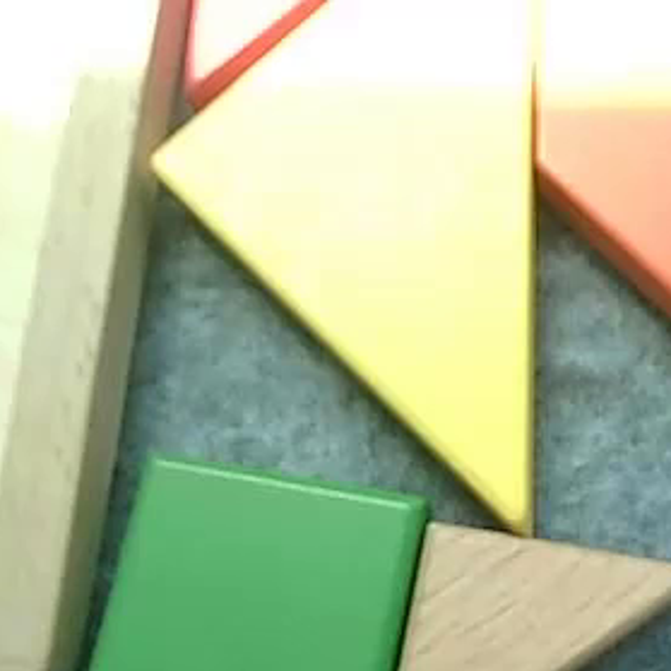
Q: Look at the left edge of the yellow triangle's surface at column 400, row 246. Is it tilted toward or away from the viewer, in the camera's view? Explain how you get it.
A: Normal (right, down, forward): x=-0.21, y=-0.38, z=-0.90
Result: Away
